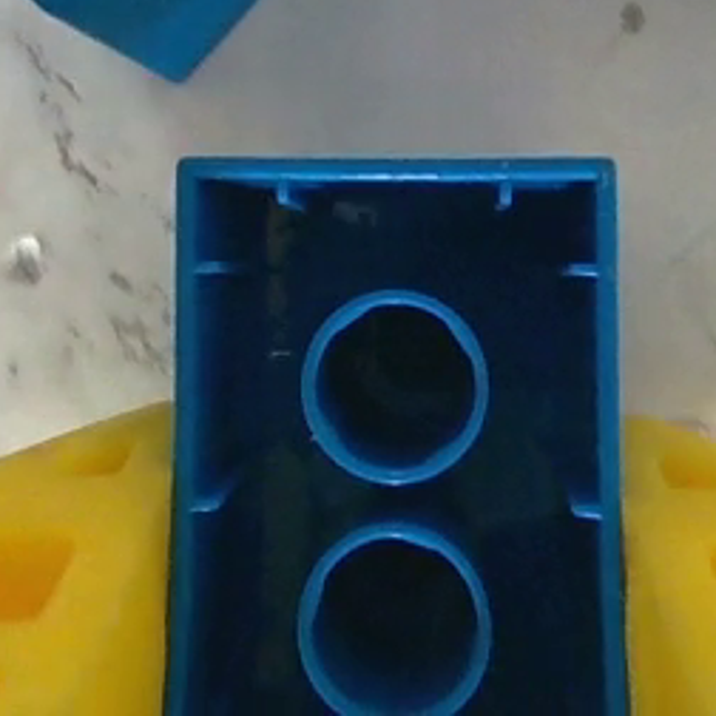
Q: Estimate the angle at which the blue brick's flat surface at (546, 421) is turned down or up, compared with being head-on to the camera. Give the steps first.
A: Normal (right, down, forward): x=-0.19, y=0.04, z=-0.98
Result: 6 deg down
